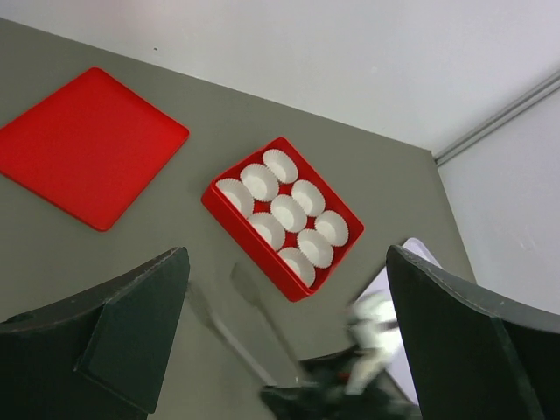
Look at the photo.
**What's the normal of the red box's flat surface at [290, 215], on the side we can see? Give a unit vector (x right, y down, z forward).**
(0.45, -0.41, -0.79)

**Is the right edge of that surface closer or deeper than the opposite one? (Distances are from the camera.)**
Deeper

